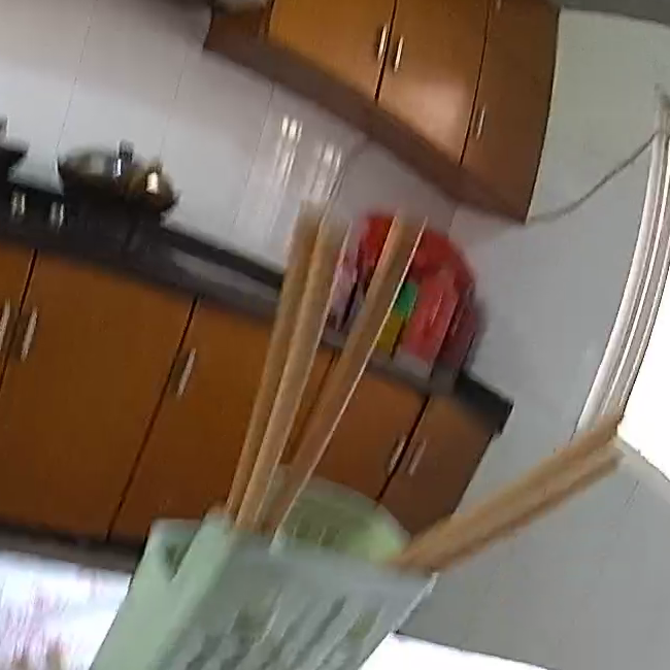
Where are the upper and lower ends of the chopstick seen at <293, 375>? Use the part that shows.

<330, 217> and <242, 532>

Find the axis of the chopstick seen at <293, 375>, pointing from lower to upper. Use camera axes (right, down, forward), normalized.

[0.29, -0.80, -0.52]

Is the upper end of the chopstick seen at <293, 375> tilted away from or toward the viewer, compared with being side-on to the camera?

toward the viewer

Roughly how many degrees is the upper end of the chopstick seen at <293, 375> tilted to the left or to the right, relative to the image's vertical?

16 degrees to the right

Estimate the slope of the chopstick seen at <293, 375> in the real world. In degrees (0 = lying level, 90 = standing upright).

61 degrees

